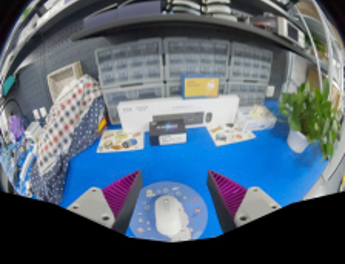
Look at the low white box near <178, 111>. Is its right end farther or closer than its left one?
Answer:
Farther
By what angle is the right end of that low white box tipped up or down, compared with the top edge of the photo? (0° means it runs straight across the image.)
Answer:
Up by 2°
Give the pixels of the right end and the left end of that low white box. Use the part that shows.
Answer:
<238, 110> and <118, 113>
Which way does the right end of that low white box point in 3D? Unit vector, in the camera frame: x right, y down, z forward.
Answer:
[1.00, -0.04, 0.08]
